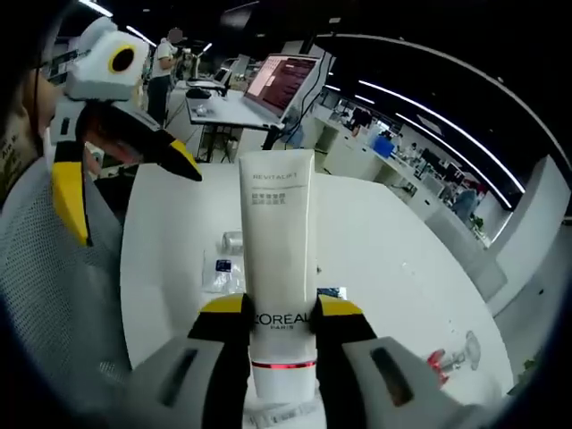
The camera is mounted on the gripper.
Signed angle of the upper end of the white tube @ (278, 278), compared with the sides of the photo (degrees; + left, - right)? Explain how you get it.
Ends: upper (277, 150); lower (282, 402)
Result: 1

